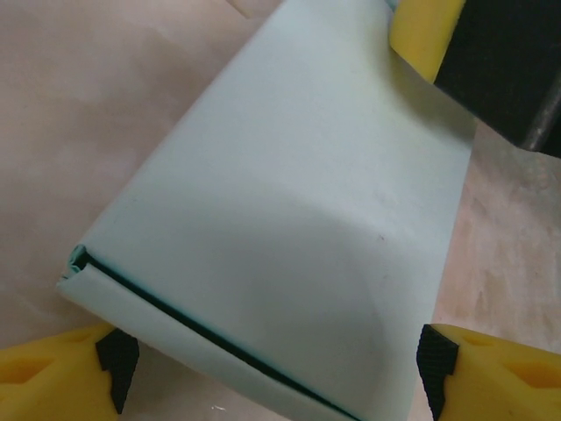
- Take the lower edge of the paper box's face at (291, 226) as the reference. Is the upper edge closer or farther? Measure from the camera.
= Farther
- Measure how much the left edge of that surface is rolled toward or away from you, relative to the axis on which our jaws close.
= Toward by 30°
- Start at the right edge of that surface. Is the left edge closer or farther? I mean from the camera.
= Closer
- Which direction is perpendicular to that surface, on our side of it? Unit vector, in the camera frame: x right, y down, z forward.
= (0.51, -0.22, -0.83)
